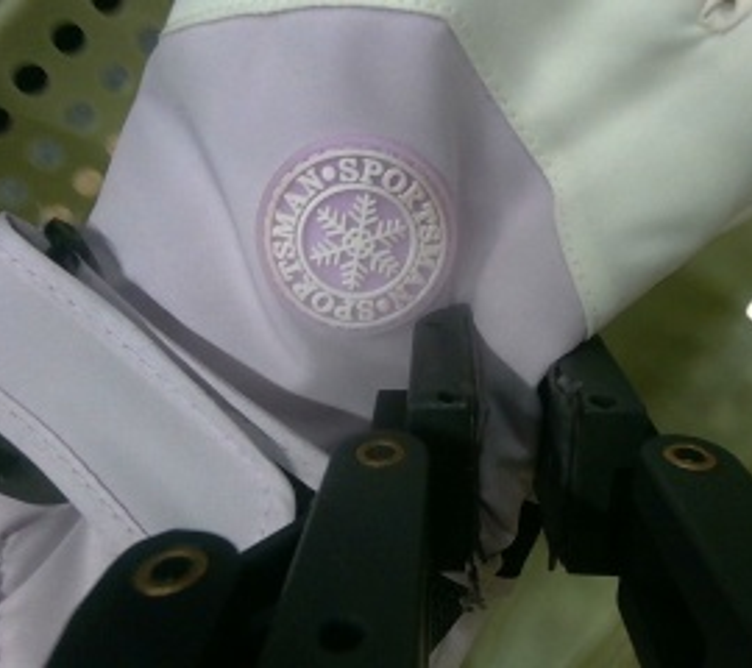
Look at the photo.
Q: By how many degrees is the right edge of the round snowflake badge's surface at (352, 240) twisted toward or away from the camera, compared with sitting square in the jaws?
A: 0°
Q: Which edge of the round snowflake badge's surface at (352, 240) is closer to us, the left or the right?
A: right
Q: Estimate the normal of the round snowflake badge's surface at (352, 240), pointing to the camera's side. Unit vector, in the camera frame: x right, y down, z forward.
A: x=-0.10, y=0.18, z=-0.98
